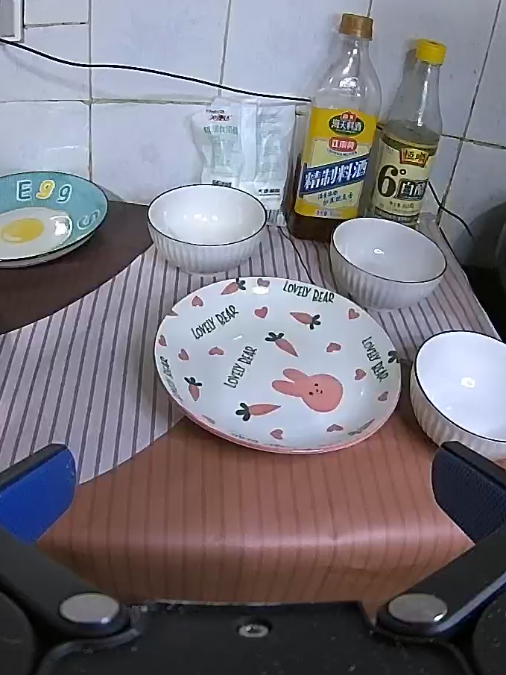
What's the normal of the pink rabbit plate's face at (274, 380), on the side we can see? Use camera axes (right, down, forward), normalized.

x=0.12, y=-0.74, z=-0.66

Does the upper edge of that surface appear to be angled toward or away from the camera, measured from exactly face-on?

away

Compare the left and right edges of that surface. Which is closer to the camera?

left

